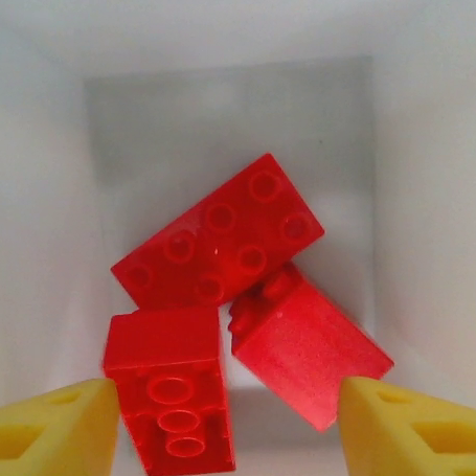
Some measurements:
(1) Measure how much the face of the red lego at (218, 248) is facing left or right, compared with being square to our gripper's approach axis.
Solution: left by 1°
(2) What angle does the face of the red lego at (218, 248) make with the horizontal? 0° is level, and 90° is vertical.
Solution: 3°
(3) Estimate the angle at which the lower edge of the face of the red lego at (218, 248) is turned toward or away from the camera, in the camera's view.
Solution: away by 7°
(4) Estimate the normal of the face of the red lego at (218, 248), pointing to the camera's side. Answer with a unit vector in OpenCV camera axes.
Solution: [0.00, 0.10, -0.99]
